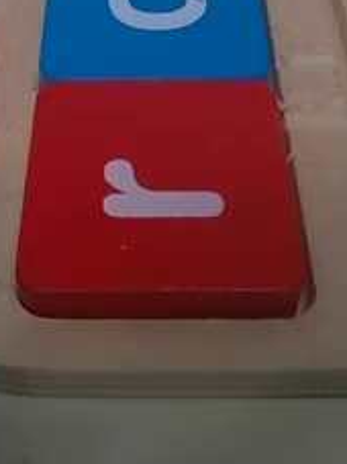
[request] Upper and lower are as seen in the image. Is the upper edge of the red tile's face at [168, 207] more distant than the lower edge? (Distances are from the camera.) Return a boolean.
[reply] True
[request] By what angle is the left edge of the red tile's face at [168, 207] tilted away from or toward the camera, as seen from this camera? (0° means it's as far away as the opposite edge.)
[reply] 0°
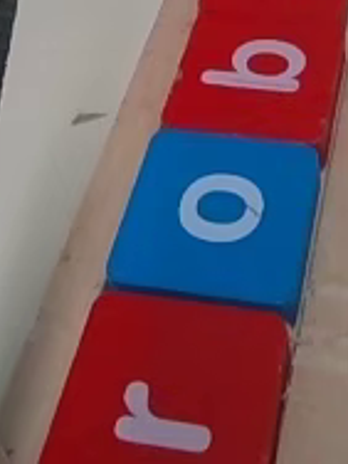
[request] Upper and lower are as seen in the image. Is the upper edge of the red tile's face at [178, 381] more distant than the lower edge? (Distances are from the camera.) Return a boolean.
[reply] True
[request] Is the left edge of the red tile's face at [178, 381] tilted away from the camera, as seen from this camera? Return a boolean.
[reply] True
